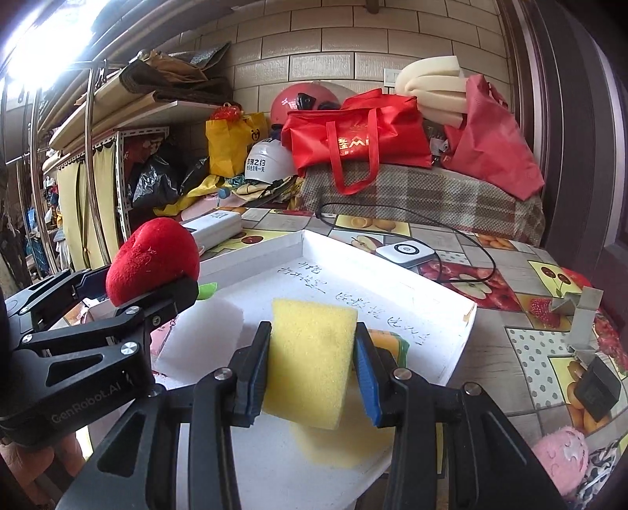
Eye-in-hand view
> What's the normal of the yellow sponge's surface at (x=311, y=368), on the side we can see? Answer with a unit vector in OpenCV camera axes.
[-0.09, -0.37, -0.93]
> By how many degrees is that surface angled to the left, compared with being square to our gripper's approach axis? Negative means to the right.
7
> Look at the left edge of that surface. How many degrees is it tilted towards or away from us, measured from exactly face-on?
away by 6 degrees
